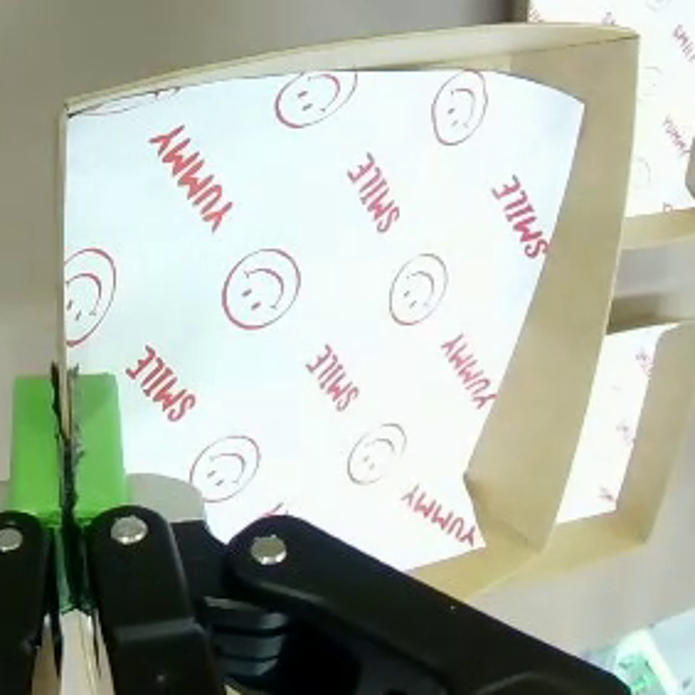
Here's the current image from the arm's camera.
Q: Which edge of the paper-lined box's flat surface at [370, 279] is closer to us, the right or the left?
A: The left edge
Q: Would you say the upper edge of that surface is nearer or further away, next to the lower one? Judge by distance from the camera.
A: Nearer
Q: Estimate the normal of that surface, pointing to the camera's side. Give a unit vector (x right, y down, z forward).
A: x=0.48, y=0.49, z=-0.73
